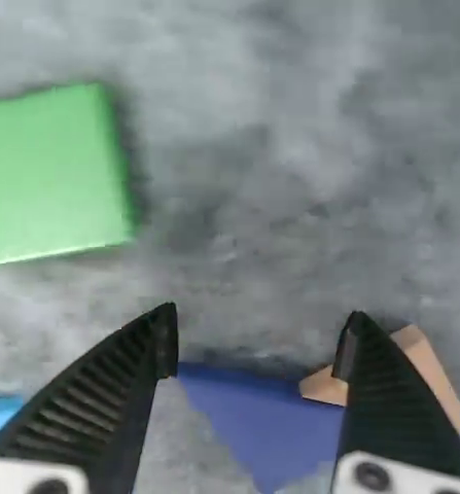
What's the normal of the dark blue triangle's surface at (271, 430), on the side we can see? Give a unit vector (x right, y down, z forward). (0.00, 0.40, -0.92)
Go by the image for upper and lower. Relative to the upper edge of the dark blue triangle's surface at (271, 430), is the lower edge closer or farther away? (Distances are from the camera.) farther away
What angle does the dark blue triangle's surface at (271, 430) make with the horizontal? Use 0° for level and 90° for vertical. 4°
